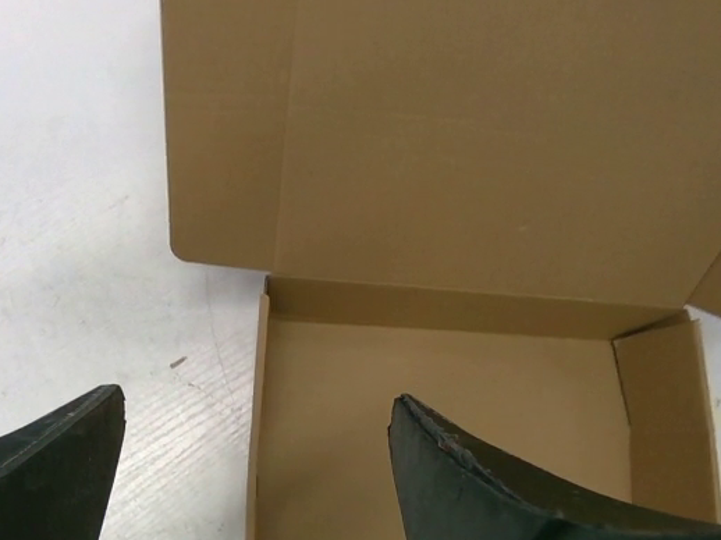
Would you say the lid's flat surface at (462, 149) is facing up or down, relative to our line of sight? down
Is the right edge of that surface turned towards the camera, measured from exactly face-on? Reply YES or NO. NO
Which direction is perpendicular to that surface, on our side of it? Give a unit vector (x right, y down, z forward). (0.12, 0.52, -0.84)
